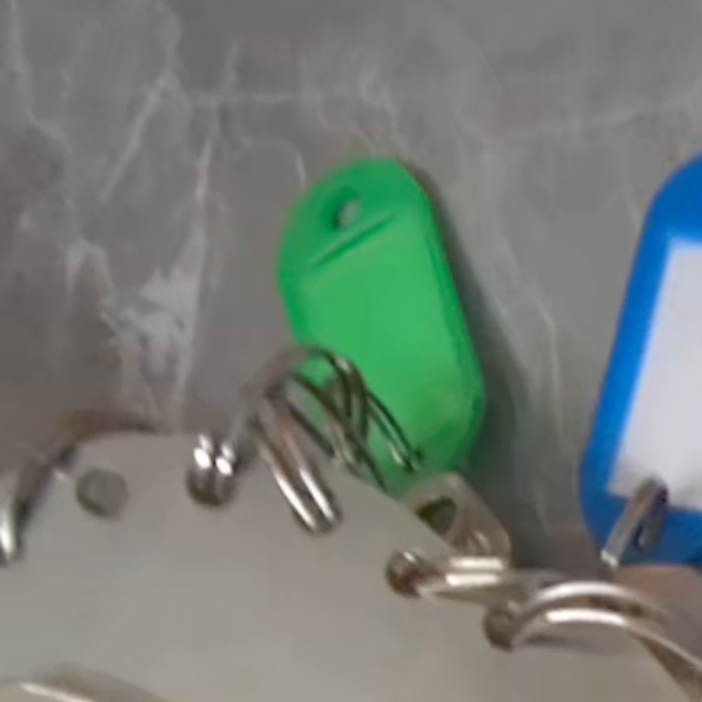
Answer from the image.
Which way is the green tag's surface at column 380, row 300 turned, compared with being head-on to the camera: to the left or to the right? left
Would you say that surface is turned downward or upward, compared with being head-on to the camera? up
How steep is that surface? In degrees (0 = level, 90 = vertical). 3 degrees
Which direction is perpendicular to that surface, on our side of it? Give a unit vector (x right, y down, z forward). x=-0.66, y=-0.47, z=-0.59
